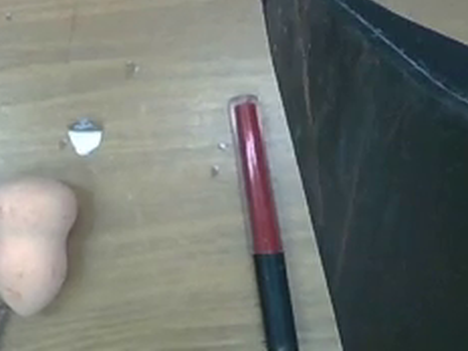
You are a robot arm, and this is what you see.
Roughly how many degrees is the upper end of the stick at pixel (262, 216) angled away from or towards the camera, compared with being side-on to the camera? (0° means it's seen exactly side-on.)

2 degrees away.

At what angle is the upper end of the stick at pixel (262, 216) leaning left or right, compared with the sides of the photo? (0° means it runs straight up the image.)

10 degrees left.

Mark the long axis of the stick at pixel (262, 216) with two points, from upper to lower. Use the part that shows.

(241, 97) and (285, 350)

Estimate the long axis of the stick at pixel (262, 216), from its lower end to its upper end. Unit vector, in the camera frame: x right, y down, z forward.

[-0.13, -0.99, 0.09]

